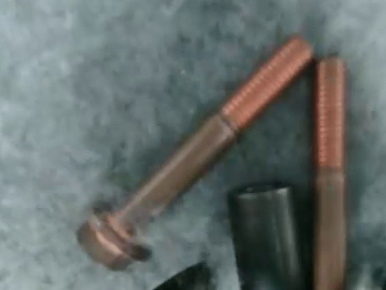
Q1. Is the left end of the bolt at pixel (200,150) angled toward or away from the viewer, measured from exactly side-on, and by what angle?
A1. 0°

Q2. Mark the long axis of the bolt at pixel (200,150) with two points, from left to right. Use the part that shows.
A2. (91,258) and (307,43)

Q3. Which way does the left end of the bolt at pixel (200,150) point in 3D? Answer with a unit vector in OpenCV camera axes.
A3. (-0.71, 0.71, 0.01)

